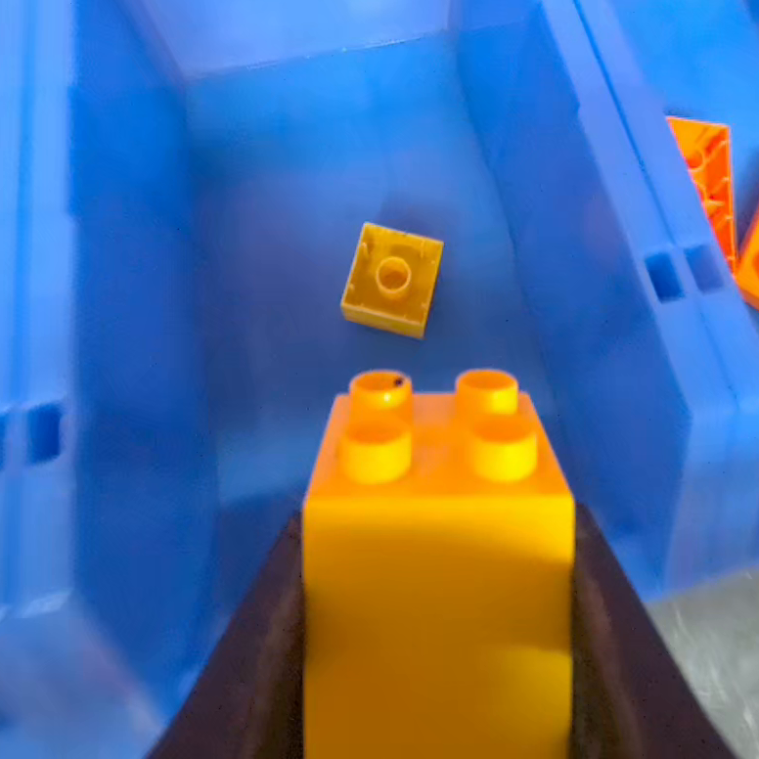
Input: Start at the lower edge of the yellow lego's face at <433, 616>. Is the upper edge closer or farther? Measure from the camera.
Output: closer
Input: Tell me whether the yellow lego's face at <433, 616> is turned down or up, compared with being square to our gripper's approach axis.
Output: up
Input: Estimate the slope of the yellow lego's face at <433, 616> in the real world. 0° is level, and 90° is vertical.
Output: 31°
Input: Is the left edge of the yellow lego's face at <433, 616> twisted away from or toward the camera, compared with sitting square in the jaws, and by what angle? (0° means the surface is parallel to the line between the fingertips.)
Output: toward the camera by 3°
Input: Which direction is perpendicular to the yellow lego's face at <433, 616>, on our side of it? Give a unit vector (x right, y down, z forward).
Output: x=-0.02, y=0.36, z=-0.93
